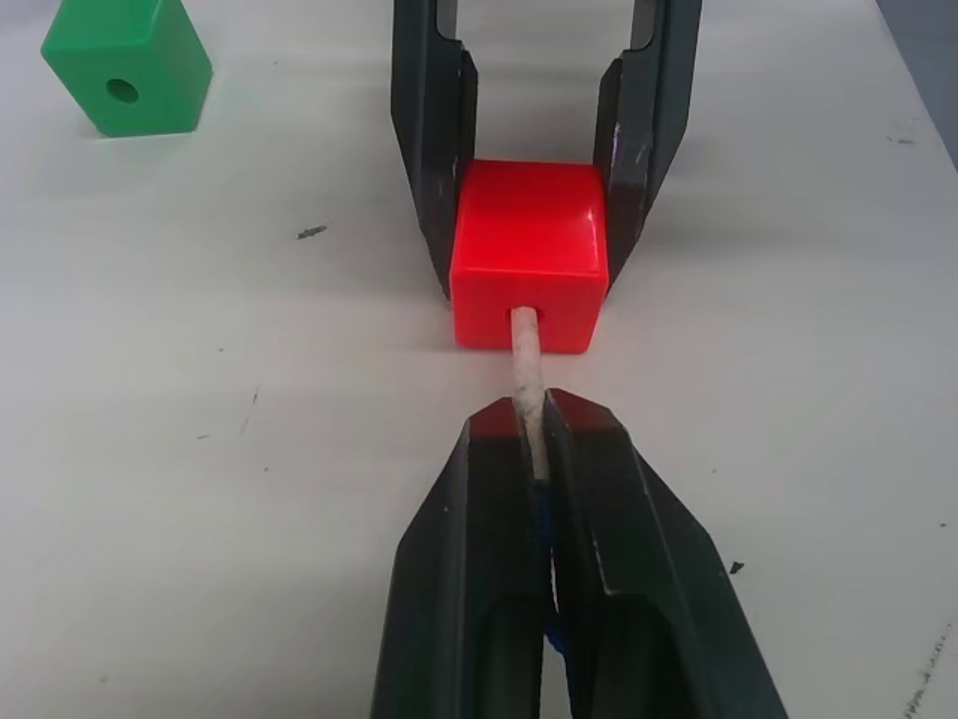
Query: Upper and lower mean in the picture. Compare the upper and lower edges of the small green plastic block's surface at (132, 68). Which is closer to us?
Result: the upper edge
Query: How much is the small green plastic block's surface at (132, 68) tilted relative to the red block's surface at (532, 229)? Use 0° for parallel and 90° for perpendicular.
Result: 85°
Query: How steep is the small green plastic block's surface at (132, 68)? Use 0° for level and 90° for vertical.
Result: 85°
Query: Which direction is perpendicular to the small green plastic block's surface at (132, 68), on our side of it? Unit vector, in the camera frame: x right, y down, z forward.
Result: [0.06, 0.90, -0.43]
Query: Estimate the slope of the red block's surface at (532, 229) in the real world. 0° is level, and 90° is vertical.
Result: 2°
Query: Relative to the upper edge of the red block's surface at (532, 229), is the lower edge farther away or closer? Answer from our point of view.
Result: closer
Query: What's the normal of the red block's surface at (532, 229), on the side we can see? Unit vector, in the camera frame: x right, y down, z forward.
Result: [0.00, -0.50, -0.87]
